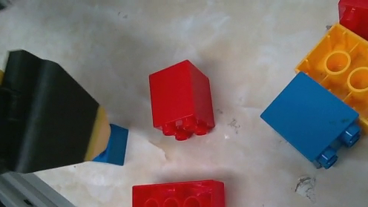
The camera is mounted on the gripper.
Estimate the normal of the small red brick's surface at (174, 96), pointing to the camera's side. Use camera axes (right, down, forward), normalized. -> (-0.50, -0.31, -0.81)
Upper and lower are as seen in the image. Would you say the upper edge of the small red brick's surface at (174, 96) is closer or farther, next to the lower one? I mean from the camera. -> farther
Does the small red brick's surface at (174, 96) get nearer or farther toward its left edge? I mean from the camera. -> farther
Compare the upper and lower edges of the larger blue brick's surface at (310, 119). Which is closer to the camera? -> the lower edge
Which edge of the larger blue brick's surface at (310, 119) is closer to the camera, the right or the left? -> the right edge
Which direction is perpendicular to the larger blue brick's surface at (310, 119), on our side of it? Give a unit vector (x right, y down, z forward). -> (-0.52, -0.29, -0.80)
